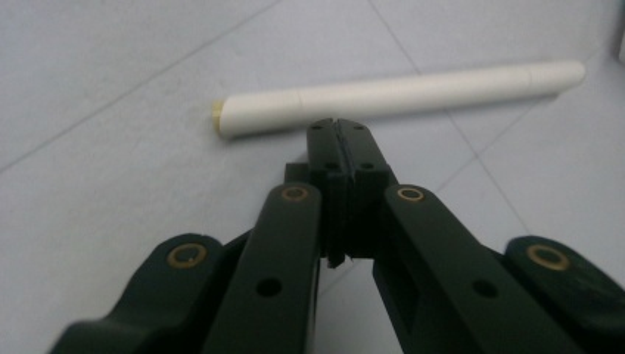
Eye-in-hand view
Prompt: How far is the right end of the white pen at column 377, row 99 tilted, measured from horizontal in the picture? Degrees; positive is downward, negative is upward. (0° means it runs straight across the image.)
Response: -7

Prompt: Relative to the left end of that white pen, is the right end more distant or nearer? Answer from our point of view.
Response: more distant

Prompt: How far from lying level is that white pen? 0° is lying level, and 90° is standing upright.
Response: 2 degrees

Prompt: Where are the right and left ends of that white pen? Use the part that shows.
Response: column 585, row 74 and column 212, row 119

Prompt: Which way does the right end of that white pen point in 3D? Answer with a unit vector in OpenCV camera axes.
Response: x=0.97, y=-0.16, z=0.18

